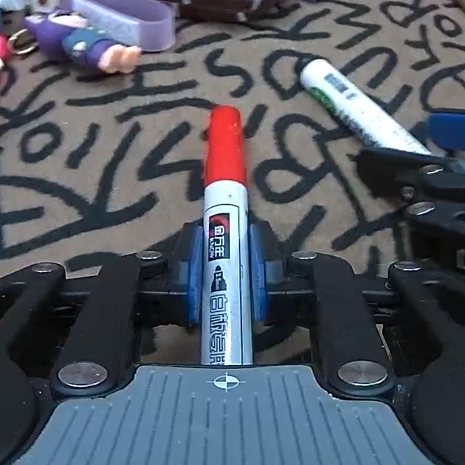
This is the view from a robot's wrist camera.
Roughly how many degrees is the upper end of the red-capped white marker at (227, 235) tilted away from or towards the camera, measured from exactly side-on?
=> away from the camera by 48 degrees
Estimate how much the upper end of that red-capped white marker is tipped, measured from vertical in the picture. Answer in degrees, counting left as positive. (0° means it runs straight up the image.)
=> 0
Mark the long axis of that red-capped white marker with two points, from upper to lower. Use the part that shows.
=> (226, 106) and (228, 364)
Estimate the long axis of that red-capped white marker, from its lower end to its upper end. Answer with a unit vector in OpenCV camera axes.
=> x=-0.01, y=-0.71, z=0.70
